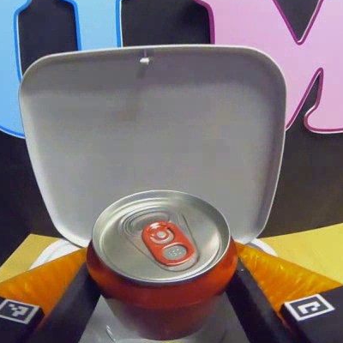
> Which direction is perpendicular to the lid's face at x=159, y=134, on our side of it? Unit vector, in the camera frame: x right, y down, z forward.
[0.00, 0.50, -0.87]
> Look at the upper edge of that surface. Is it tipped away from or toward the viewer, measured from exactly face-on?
Toward
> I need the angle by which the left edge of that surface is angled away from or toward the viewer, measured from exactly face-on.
Away by 2 deg
